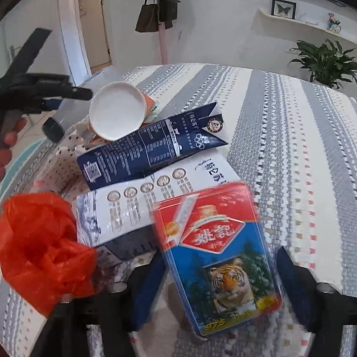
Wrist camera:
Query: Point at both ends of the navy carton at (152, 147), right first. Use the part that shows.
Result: (224, 121) and (85, 181)
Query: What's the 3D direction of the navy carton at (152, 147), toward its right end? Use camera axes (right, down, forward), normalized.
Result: (0.93, -0.37, -0.05)
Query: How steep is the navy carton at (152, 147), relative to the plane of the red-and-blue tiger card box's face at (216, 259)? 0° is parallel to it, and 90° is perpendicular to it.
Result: 6°
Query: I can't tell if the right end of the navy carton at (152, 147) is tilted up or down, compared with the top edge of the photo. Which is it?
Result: Up
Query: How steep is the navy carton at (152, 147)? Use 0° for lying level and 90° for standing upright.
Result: 8°
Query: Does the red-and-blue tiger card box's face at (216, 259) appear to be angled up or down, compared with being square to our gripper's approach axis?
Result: Up
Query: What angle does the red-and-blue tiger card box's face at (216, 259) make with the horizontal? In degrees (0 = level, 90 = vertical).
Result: 25°
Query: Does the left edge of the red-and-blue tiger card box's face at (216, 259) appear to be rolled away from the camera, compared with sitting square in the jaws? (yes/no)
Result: No
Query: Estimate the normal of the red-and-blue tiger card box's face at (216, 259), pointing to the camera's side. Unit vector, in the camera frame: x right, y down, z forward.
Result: (-0.06, -0.28, -0.96)
